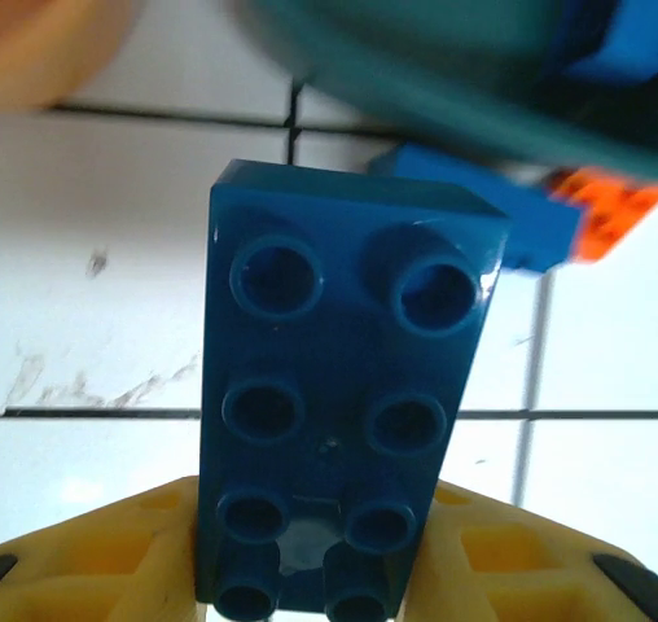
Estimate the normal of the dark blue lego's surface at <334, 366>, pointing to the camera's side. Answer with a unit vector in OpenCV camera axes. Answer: [-0.01, 0.35, -0.94]
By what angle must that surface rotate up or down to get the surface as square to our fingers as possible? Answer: Turn it down by 6 degrees
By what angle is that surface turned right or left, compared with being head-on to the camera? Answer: 0 degrees
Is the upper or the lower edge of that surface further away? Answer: Lower
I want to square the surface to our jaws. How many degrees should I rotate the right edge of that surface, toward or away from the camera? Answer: Turn it away from the camera by 4 degrees
